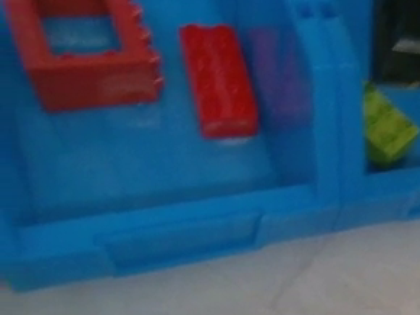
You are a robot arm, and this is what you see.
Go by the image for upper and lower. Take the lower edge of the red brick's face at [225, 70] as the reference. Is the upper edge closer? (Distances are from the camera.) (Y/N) N
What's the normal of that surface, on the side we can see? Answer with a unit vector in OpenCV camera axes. x=-0.12, y=-0.50, z=-0.86
